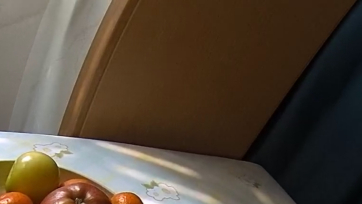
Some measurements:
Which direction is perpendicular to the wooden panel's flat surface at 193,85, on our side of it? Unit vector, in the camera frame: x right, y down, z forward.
[0.41, 0.43, -0.80]
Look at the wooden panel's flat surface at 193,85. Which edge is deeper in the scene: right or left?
the right edge
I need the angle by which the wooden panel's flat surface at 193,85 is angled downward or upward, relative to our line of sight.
26 deg downward
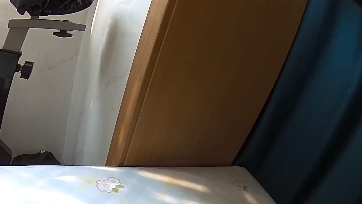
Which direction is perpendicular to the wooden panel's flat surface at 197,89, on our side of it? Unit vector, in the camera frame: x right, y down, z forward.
[0.48, 0.41, -0.78]
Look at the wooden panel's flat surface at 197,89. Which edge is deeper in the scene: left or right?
the right edge
